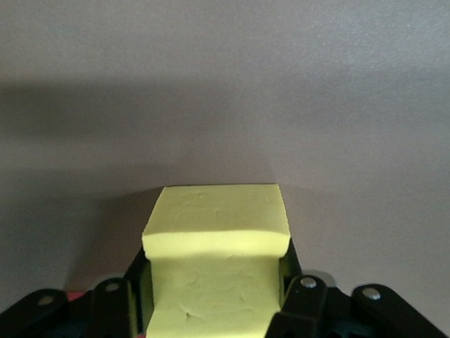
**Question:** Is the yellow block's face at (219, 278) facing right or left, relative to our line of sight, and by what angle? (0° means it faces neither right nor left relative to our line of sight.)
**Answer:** left by 2 degrees

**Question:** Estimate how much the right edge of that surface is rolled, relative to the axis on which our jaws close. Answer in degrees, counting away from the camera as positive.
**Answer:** 1

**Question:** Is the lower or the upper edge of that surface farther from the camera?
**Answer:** the lower edge

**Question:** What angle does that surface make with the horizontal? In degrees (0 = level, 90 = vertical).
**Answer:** 7 degrees

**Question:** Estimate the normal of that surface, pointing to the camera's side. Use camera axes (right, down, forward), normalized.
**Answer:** x=-0.03, y=0.16, z=-0.99

